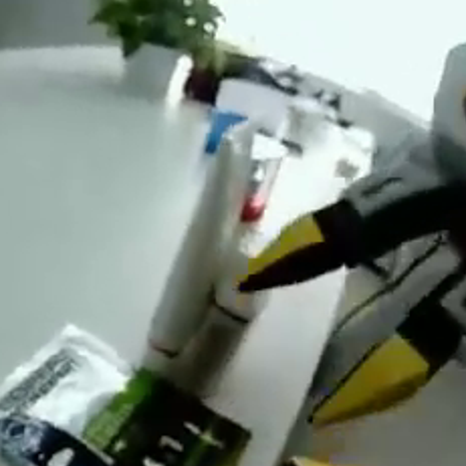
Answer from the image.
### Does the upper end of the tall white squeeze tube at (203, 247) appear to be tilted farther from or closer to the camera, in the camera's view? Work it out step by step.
Ends: upper (245, 122); lower (154, 370)
Axis, lower to upper (right, down, forward): x=0.34, y=-0.82, z=-0.47
Result: closer to the camera

